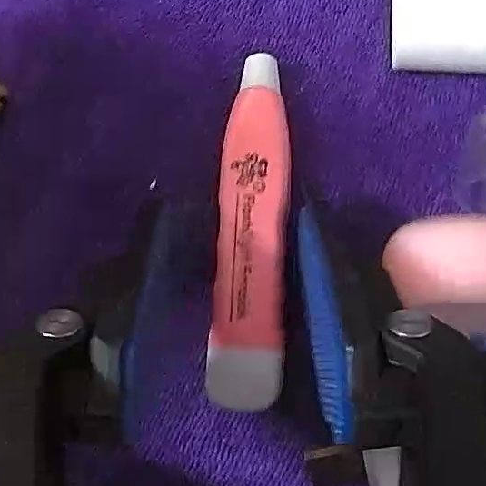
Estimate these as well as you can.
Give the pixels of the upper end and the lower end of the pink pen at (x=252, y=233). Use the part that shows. (x=257, y=53) and (x=245, y=411)
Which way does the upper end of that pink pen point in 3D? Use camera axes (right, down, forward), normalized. [0.03, -0.97, 0.24]
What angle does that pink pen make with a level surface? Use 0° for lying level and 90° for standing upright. 0 degrees
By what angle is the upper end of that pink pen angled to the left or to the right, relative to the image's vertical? 2 degrees right
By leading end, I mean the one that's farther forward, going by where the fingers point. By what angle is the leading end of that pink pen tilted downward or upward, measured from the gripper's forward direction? 44 degrees up
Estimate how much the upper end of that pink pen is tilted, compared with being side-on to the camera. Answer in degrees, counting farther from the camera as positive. 17
